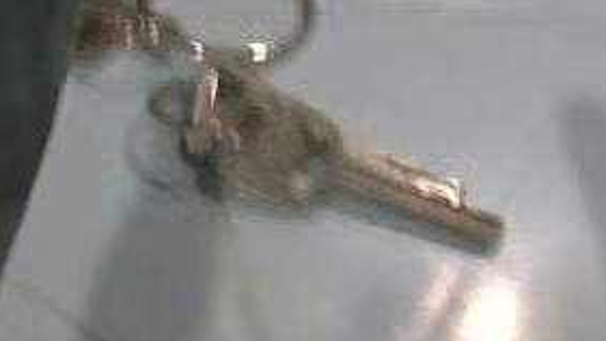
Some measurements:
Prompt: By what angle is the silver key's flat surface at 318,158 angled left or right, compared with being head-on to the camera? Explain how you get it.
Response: Normal (right, down, forward): x=0.16, y=-0.60, z=-0.78
Result: 13° right.

